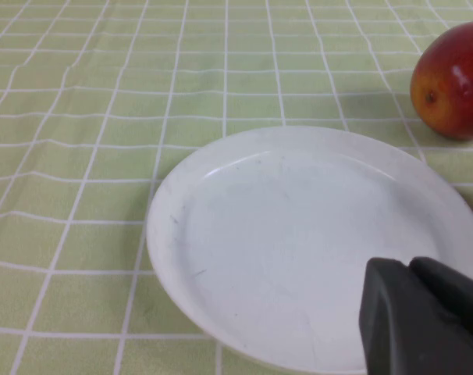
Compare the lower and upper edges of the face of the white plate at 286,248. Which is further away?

Upper

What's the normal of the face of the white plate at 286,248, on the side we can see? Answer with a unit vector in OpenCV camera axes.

[0.02, -0.75, -0.66]

